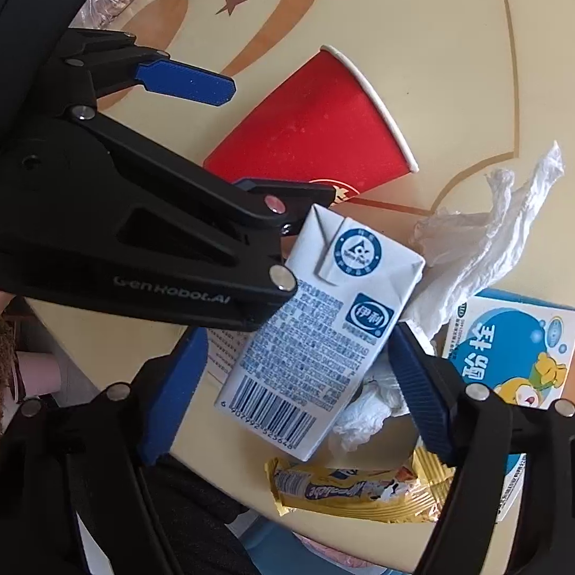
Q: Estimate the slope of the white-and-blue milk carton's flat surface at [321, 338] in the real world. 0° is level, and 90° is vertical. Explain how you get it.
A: Normal (right, down, forward): (-0.31, 0.10, -0.95)
Up: (-0.47, -0.03, -0.88)
Result: 12 deg.
